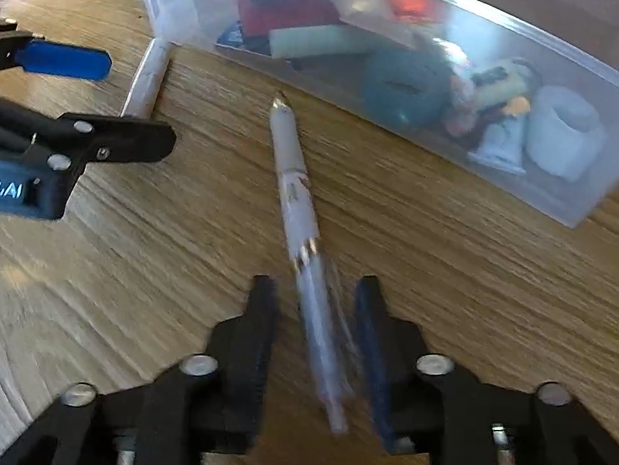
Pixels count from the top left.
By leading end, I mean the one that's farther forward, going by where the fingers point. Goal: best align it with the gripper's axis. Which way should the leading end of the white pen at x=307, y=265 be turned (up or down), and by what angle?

Turn it 39 degrees down.

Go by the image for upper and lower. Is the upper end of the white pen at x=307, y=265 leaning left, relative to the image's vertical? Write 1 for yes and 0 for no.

1

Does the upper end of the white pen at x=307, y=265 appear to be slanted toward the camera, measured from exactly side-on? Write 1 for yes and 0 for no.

0

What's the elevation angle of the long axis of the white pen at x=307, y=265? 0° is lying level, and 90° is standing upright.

1 degree.

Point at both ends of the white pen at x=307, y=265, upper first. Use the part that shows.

x=276, y=94 and x=341, y=433

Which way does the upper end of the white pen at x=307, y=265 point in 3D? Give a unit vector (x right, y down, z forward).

(-0.17, -0.85, 0.49)

